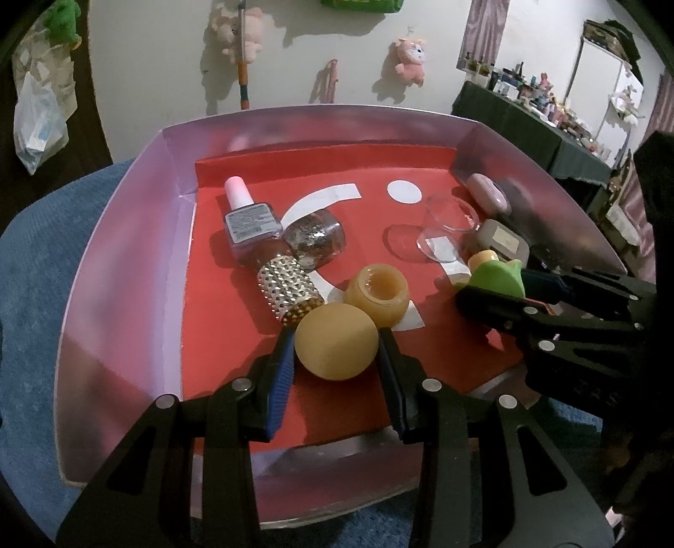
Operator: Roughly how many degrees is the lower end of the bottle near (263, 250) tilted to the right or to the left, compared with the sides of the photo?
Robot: 29° to the right
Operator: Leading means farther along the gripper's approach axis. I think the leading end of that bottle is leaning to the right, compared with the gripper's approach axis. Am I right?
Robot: No
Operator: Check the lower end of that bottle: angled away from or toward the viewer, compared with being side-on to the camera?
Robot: Toward the viewer
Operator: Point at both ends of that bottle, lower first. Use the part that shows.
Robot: (303, 319) and (227, 179)
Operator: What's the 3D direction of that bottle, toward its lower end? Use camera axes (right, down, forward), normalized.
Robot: [0.52, 0.69, -0.50]
